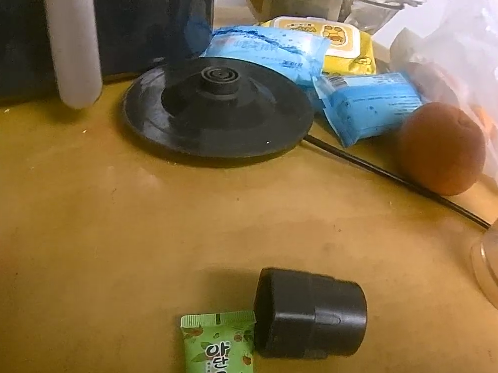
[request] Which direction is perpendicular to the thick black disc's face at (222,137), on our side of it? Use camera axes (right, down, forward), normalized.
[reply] [0.15, -0.65, -0.75]
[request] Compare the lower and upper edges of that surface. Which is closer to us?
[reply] Lower.
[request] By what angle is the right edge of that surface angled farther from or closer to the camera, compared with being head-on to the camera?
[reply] Farther by 7 degrees.
